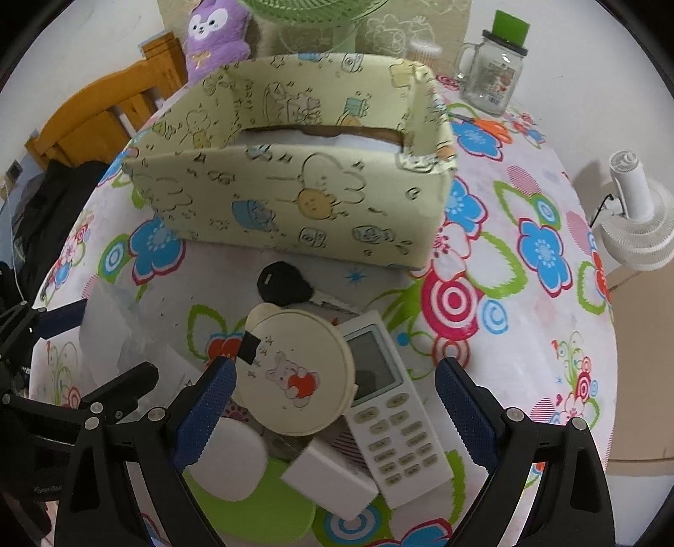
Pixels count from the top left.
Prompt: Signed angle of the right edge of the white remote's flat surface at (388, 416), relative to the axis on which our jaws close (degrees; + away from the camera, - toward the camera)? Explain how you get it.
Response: Normal (right, down, forward): [-0.01, -0.44, -0.90]
Line between the fingertips: [1.00, 0.00, 0.01]
Result: -1

